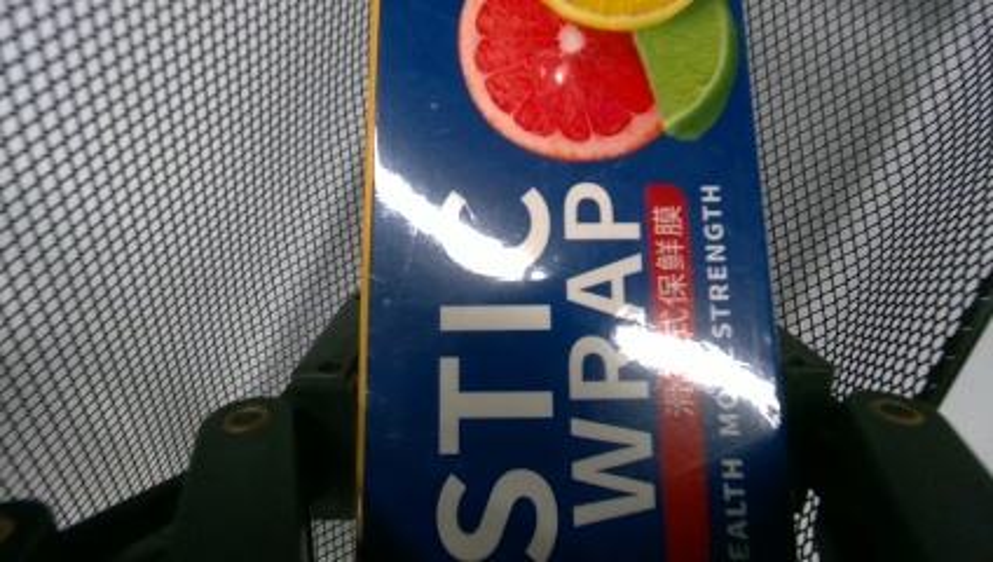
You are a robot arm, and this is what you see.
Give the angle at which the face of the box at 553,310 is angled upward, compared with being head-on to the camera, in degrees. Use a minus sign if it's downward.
6
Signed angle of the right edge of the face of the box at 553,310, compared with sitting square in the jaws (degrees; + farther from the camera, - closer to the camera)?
-2
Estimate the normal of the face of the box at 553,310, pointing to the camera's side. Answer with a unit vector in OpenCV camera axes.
x=-0.03, y=-0.16, z=-0.99
